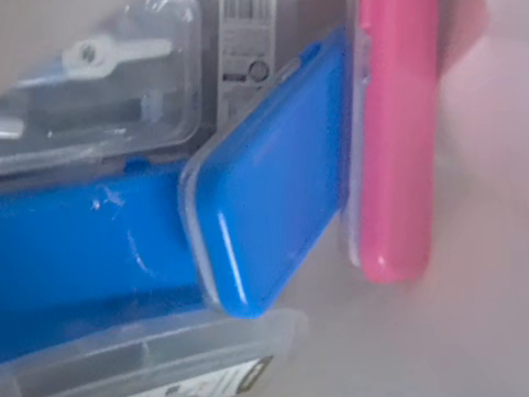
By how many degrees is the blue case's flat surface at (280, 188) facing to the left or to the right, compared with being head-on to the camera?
56 deg right

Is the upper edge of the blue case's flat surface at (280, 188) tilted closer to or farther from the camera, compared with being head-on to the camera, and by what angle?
3 deg closer

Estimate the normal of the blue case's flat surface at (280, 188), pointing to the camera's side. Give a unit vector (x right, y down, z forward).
[0.82, 0.03, -0.57]

